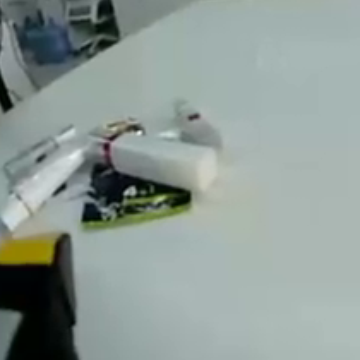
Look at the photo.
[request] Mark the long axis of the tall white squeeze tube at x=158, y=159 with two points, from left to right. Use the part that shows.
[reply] x=99, y=146 and x=217, y=171
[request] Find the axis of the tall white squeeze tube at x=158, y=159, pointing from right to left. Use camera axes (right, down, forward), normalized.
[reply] (-0.86, -0.18, 0.47)
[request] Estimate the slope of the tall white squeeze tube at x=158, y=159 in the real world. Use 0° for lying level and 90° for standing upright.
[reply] 4°
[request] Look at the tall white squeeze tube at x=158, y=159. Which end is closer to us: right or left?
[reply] Right
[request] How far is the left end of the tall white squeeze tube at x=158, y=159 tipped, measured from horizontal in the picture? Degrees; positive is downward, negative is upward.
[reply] -12
